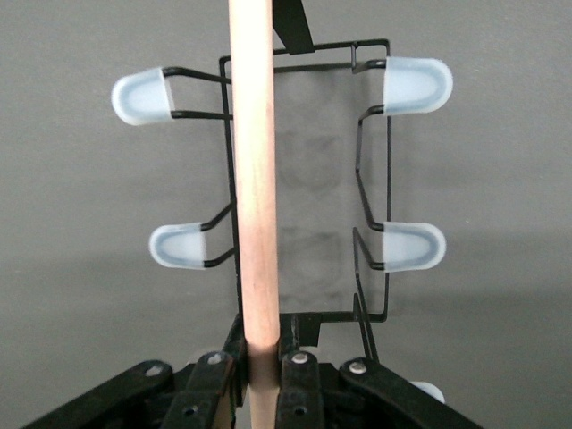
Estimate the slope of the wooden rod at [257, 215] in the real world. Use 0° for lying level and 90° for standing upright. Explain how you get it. Ends: lower [265, 428]; upper [249, 0]
Axis, upper to lower (right, down, forward): x=0.02, y=0.97, z=0.22
Up: x=-0.07, y=0.15, z=-0.99
Result: 4 deg
